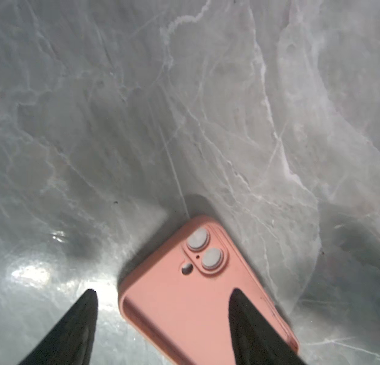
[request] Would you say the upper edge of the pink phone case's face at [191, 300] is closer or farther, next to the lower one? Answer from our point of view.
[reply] closer
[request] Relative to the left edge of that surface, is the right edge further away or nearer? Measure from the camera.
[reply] further away
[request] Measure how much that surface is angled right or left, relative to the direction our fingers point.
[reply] 17 degrees right
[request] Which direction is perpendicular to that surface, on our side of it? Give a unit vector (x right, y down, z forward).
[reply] [0.40, 0.18, -0.90]
